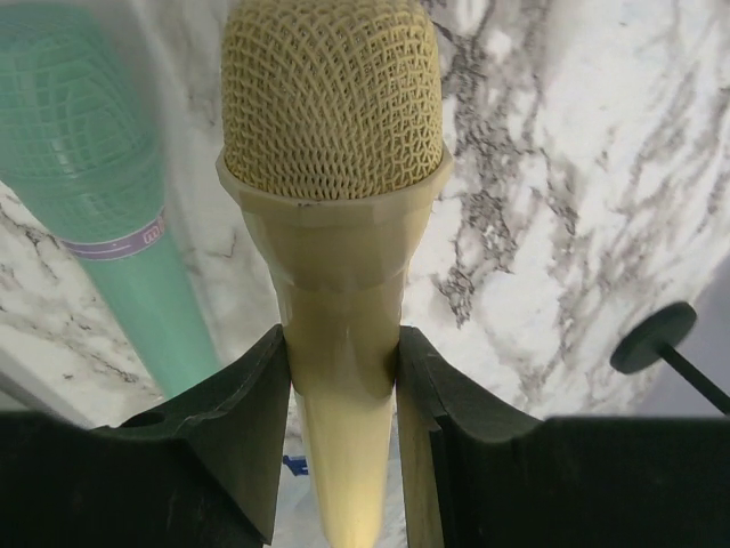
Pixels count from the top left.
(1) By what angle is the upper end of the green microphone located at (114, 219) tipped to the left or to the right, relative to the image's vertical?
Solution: 25° left
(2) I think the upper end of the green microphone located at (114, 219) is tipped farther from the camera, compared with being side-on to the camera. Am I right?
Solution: no
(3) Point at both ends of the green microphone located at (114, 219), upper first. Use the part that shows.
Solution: (12, 3) and (192, 386)
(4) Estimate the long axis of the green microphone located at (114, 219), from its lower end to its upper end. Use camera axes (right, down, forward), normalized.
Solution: x=0.06, y=-0.68, z=-0.73
